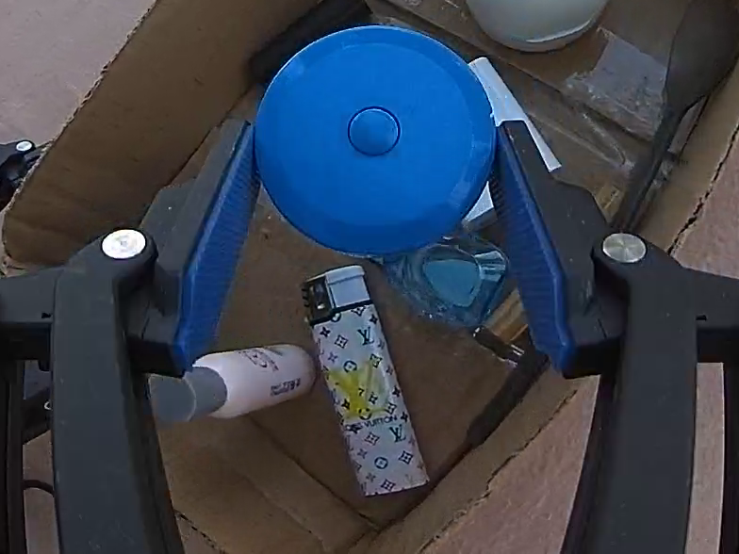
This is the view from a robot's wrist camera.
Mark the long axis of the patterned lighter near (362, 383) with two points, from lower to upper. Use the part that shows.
(397, 492) and (330, 270)

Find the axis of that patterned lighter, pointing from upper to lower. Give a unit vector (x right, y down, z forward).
(0.26, 0.96, -0.10)

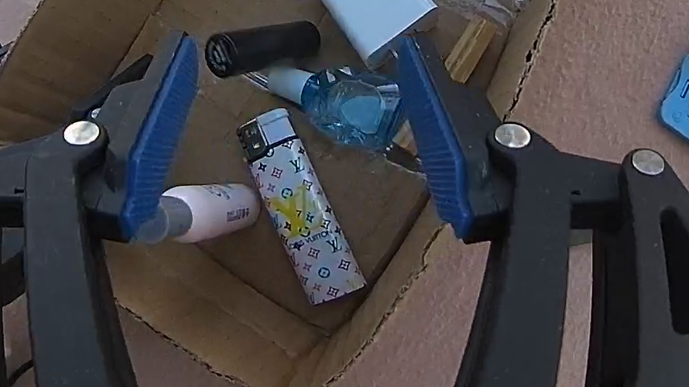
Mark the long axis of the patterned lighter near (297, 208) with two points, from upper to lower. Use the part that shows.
(257, 115) and (341, 298)

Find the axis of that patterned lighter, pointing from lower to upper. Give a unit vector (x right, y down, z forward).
(-0.42, -0.91, 0.00)

